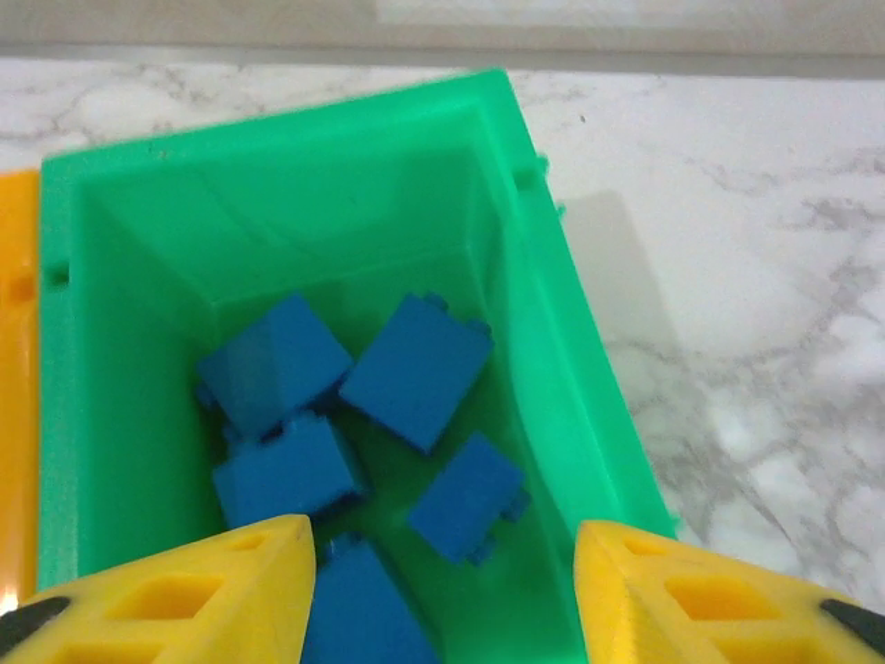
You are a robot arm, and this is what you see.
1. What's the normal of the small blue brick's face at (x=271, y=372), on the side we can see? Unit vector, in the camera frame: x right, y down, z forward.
[-0.04, -0.36, -0.93]
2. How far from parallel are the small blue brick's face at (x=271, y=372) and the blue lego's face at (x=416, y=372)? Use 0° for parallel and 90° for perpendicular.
3°
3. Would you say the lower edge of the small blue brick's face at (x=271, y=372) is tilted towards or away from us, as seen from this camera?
towards us
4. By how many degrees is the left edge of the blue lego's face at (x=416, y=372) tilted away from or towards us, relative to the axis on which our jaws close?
1° towards us
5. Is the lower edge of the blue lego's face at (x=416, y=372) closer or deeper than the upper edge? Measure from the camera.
closer
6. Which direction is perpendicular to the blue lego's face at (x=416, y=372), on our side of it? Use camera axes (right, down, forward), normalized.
[0.00, -0.33, -0.94]
